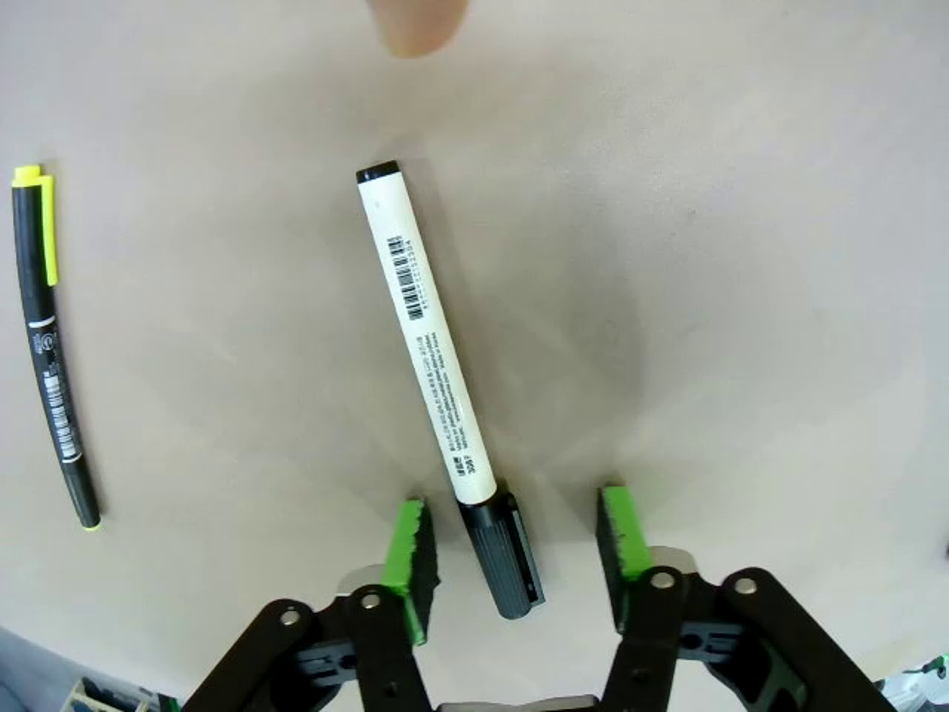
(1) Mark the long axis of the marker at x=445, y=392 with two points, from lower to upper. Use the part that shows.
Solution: x=523, y=615 and x=371, y=167
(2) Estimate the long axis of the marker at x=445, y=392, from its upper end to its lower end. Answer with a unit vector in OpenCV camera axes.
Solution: x=0.28, y=0.90, z=0.35
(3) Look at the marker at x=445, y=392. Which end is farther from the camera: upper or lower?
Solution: lower
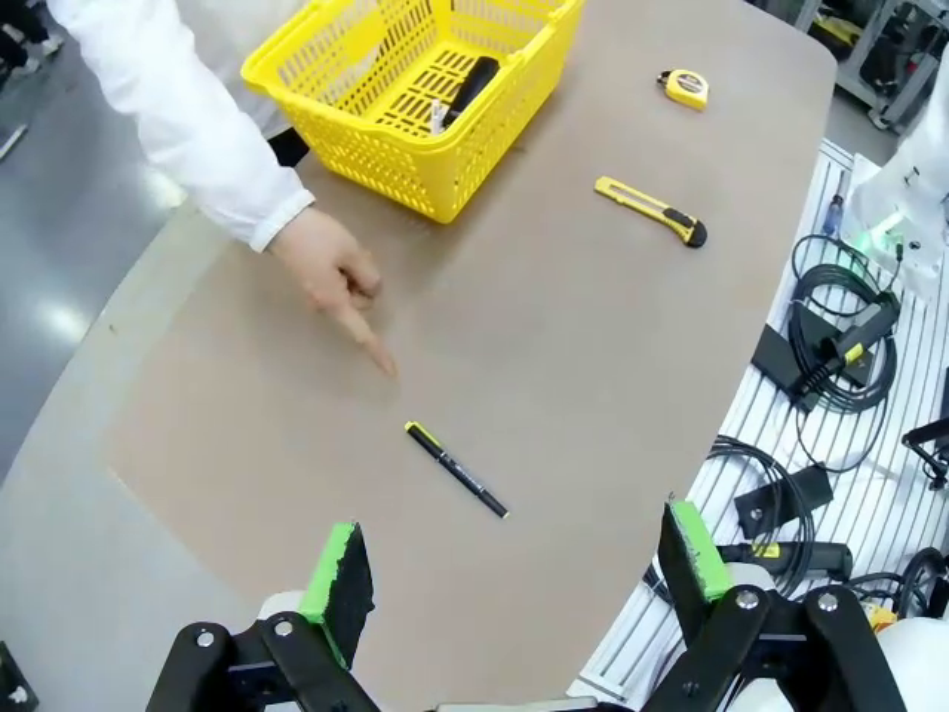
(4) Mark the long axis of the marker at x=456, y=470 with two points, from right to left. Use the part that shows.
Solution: x=506, y=516 and x=407, y=422
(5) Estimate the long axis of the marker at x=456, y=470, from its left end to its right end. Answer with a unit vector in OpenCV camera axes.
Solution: x=0.72, y=0.65, z=-0.23
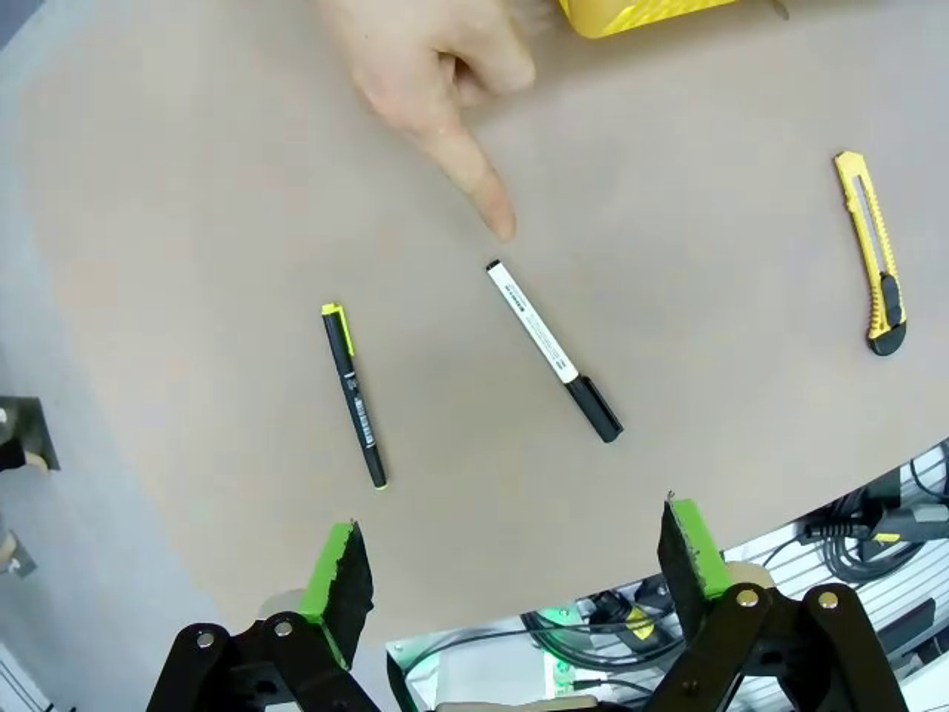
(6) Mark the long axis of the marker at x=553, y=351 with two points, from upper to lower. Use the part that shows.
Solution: x=489, y=264 and x=615, y=439
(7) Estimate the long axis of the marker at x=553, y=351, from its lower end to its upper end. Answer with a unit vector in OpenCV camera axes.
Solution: x=-0.60, y=-0.79, z=-0.11
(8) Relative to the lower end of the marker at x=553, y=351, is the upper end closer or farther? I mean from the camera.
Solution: closer
